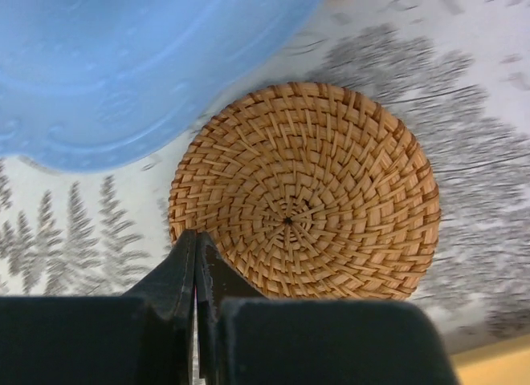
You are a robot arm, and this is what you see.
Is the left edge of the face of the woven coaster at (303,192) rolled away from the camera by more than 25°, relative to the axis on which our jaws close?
no

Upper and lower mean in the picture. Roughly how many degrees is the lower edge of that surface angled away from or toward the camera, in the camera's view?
8° away from the camera

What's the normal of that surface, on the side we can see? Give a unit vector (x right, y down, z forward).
[-0.08, 0.13, -0.99]

